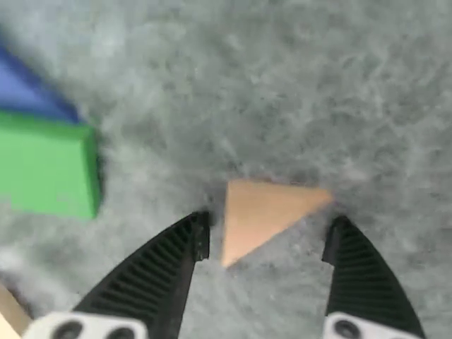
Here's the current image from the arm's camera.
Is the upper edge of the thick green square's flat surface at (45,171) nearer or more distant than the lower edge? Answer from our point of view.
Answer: Nearer
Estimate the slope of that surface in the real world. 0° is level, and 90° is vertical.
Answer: 14 degrees
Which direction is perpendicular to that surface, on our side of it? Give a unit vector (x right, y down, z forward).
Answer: [-0.05, 0.56, -0.83]
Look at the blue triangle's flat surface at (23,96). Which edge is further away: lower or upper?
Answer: Lower
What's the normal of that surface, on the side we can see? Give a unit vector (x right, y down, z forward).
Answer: [-0.03, 0.33, -0.94]
